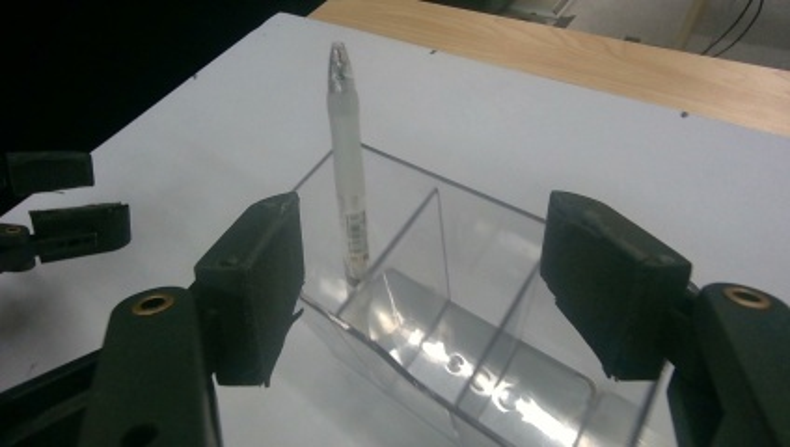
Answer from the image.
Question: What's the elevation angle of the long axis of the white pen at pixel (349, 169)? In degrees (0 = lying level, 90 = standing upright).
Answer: 60 deg

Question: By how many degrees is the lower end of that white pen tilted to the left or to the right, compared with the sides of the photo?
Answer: 4 deg right

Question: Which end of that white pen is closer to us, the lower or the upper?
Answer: upper

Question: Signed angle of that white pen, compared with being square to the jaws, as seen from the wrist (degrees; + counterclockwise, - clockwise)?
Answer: 2

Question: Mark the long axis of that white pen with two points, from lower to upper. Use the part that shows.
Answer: (358, 285) and (339, 43)

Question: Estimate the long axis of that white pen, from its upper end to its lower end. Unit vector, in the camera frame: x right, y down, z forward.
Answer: [0.03, 0.91, 0.42]

